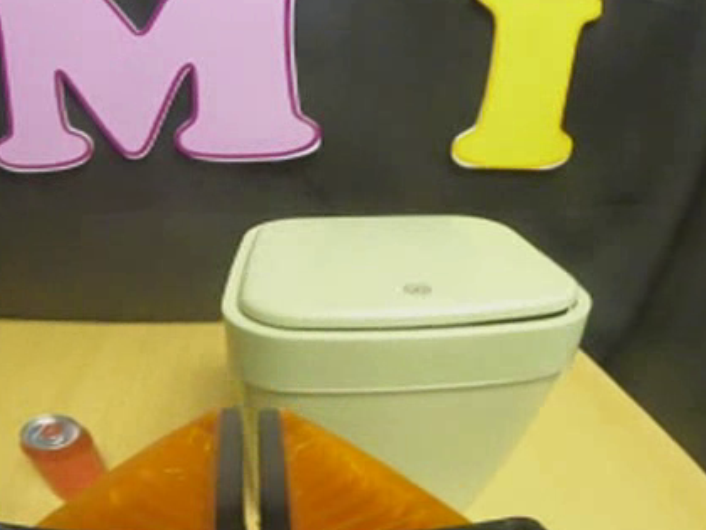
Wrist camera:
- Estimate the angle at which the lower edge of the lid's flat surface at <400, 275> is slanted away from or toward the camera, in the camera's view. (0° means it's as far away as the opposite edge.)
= toward by 65°
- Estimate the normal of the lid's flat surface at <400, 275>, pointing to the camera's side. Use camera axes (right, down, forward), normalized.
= (0.03, -0.91, -0.40)
